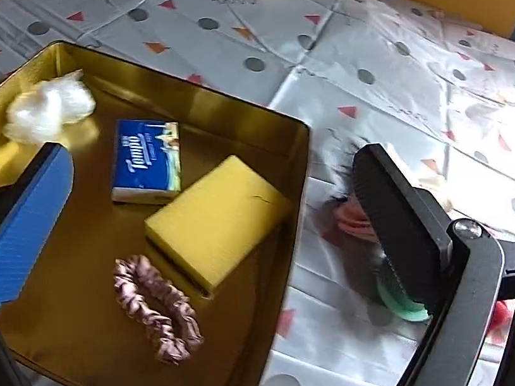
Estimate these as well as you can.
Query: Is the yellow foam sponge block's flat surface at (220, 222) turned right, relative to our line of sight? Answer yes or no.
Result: Yes.
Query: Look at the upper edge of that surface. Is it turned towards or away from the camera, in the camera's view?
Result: Away from the camera.
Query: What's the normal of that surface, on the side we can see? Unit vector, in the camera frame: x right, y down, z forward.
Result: (0.27, -0.50, -0.82)
